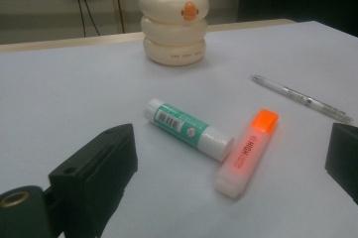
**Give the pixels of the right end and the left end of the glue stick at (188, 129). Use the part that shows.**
(230, 150) and (146, 106)

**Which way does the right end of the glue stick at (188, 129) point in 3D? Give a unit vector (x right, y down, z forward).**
[0.80, 0.42, -0.44]

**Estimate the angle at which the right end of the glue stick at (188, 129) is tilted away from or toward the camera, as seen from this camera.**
Toward by 24°.

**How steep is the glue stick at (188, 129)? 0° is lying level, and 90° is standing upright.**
2°.

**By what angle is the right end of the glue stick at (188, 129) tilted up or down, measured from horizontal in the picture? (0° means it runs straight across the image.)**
Down by 28°.

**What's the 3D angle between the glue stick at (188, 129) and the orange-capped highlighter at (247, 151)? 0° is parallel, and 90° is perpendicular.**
88°.

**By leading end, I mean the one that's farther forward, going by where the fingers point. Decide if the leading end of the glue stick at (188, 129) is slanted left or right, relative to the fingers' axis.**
Left.

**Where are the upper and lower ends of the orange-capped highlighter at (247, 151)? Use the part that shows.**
(270, 110) and (223, 193)

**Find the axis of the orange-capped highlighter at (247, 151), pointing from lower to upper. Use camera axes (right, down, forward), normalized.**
[0.58, -0.55, 0.60]

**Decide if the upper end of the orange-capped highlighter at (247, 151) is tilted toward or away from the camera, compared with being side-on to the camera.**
Away.

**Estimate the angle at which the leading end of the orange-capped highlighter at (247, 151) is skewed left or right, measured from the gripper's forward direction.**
Right by 31°.

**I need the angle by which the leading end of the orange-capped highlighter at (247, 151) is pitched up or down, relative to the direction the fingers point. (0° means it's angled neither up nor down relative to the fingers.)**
Up by 21°.

